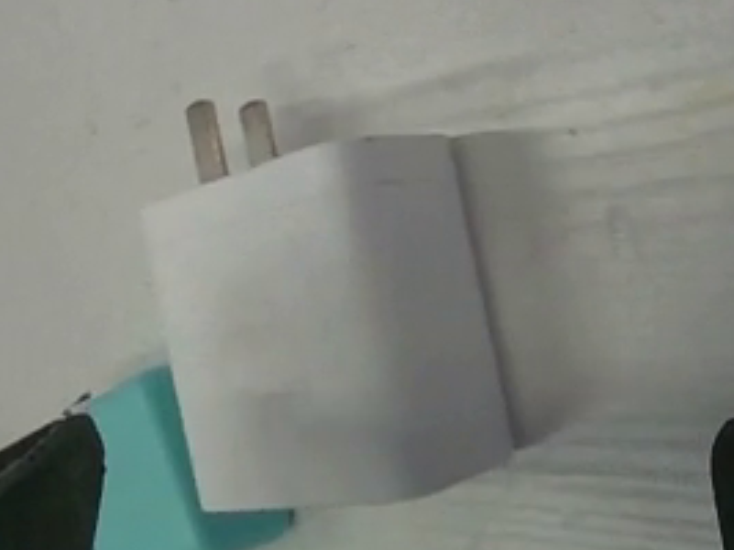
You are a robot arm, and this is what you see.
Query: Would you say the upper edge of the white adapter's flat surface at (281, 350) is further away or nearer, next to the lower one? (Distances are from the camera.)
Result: Nearer.
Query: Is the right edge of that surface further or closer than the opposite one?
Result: Closer.
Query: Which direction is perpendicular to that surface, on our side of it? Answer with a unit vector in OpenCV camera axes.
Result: (-0.64, 0.10, -0.76)
